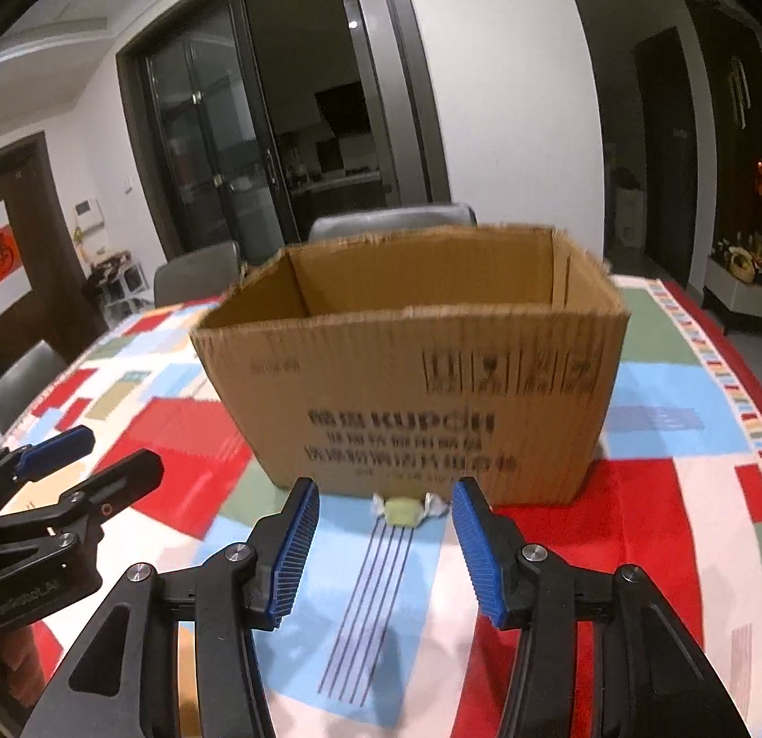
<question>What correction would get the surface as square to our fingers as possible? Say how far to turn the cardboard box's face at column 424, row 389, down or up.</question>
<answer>turn it 27° up</answer>
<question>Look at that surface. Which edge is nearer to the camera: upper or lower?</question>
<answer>upper</answer>
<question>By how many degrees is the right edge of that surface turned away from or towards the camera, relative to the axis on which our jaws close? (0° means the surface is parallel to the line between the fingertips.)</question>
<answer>12° towards</answer>
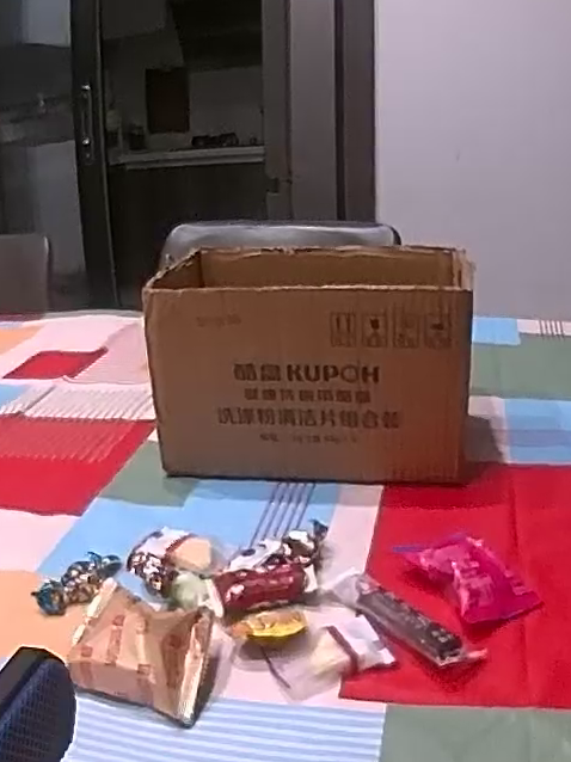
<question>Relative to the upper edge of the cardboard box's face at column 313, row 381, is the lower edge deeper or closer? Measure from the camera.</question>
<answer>deeper</answer>
